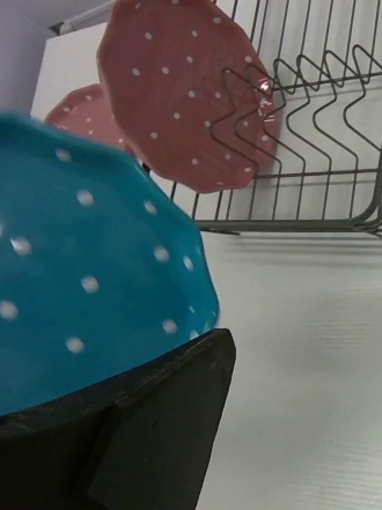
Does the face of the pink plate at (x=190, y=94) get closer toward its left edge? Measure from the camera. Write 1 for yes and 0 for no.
1

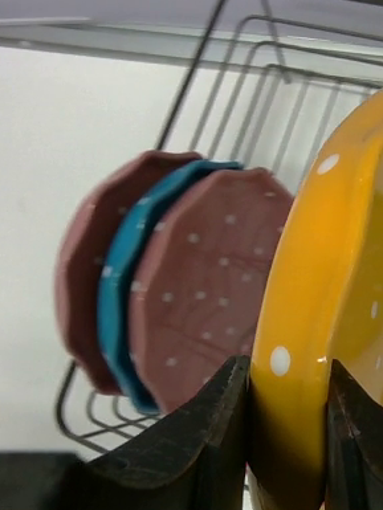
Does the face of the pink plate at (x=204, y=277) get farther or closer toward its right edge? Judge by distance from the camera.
Farther

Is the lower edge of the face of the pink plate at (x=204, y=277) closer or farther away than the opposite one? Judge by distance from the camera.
Farther away

